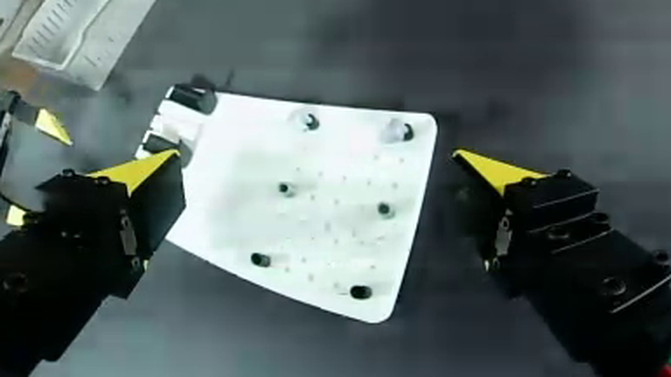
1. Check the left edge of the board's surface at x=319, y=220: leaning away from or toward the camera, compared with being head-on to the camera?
Away from the camera
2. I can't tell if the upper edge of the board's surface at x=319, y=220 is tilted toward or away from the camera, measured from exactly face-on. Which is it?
Away from the camera
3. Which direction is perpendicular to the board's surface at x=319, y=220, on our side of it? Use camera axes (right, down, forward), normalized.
(-0.35, -0.29, -0.89)
